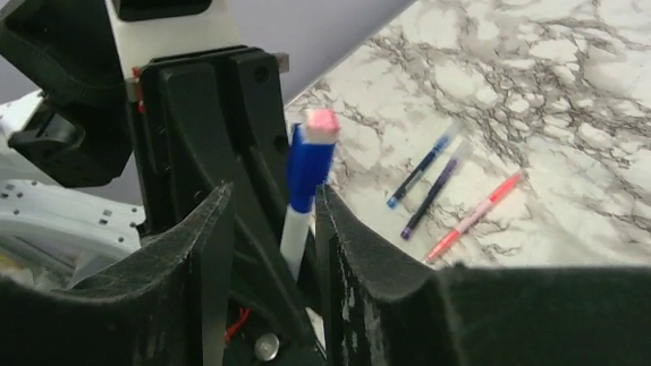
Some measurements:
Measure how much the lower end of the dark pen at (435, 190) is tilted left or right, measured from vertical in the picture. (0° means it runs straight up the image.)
34° left
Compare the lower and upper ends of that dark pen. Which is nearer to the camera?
the lower end
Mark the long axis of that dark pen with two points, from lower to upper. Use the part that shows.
(403, 238) and (468, 142)
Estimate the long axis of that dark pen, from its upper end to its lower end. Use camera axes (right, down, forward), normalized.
x=-0.59, y=0.76, z=-0.26
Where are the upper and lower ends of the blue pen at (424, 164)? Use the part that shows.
(460, 121) and (388, 206)
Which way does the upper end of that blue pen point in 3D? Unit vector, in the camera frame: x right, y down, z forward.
x=0.66, y=-0.72, z=0.21
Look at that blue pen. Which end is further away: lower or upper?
the upper end
